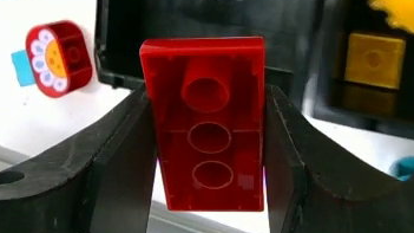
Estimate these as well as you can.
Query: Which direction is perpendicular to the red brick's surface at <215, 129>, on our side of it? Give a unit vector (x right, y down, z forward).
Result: x=-0.05, y=0.56, z=-0.82
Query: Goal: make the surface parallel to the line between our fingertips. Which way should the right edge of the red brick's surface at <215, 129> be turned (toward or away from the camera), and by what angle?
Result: 0 deg.
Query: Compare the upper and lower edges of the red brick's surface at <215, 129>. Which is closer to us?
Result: Upper.
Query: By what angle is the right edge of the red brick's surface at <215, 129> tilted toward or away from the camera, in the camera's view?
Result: 3 deg toward.
